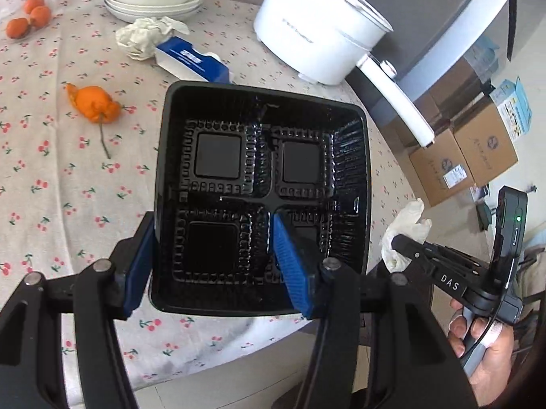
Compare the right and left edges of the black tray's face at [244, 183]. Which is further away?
right
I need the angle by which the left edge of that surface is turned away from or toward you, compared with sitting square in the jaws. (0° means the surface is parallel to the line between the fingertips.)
toward by 3°
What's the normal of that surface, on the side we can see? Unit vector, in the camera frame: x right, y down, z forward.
[0.29, 0.00, -0.96]
